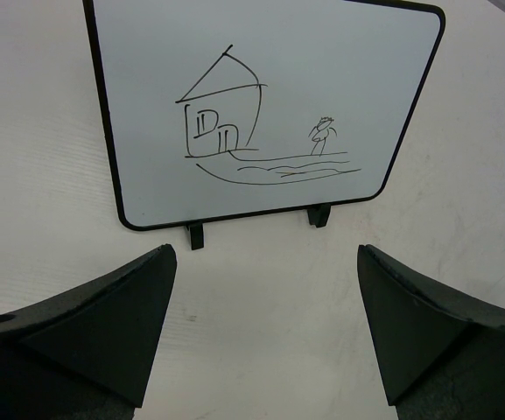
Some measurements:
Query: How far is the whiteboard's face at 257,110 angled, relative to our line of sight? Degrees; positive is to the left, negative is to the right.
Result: -21
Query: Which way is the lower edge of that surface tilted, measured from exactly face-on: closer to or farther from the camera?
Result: Farther from the camera.
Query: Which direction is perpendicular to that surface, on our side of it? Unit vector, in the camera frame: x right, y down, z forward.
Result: x=0.32, y=0.58, z=-0.75
